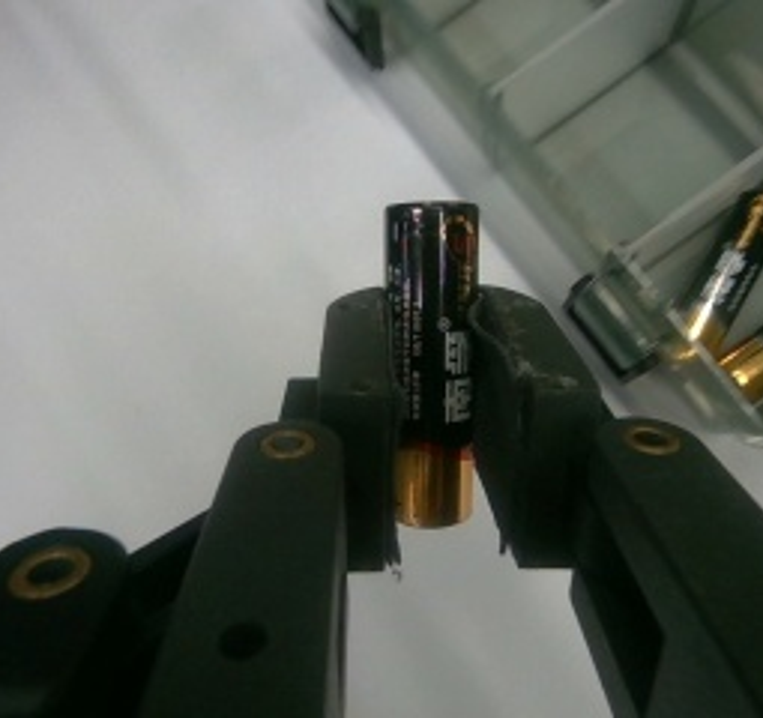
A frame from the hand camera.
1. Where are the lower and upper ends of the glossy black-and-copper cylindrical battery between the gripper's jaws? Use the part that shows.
[434, 525] and [430, 202]
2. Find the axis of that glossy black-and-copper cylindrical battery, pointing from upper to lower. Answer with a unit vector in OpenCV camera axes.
x=0.03, y=0.99, z=0.17
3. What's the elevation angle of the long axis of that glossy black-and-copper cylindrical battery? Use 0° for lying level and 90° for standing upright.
18 deg
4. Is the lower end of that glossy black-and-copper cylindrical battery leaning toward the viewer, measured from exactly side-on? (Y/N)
N
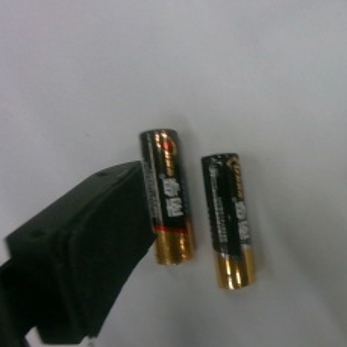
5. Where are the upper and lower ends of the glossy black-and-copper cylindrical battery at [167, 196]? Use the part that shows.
[155, 129] and [179, 263]
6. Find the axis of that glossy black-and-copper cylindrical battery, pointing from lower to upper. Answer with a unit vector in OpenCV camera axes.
x=-0.17, y=-0.98, z=0.09
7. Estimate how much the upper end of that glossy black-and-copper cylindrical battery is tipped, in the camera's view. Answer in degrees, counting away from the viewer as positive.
2
